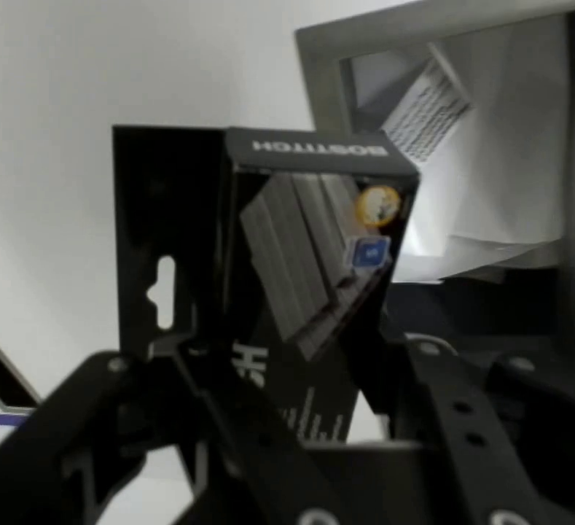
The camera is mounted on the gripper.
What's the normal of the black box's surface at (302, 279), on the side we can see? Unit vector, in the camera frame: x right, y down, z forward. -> [0.14, 0.50, -0.86]
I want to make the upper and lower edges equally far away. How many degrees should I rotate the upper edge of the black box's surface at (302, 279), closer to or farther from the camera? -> Turn it farther from the camera by 32 deg.
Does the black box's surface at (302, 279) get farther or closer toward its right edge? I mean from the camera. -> Farther.
